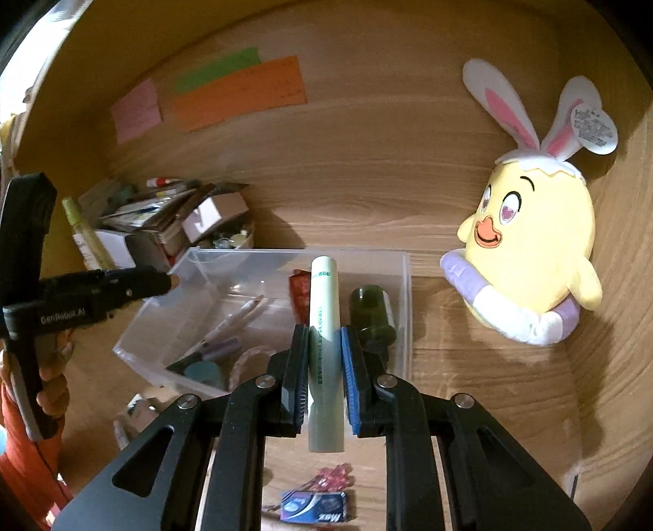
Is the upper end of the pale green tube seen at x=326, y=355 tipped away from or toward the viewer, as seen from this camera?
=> away from the viewer
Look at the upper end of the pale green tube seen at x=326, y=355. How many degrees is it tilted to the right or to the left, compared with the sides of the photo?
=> 0°
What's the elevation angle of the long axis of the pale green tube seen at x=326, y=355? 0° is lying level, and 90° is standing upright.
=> 12°
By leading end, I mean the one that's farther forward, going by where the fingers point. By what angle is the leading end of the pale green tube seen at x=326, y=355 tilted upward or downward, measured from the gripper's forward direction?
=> 38° upward
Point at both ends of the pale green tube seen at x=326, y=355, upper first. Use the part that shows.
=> x=325, y=256 and x=326, y=452
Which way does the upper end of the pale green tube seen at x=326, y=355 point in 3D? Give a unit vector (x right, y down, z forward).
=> [-0.01, -0.78, 0.62]
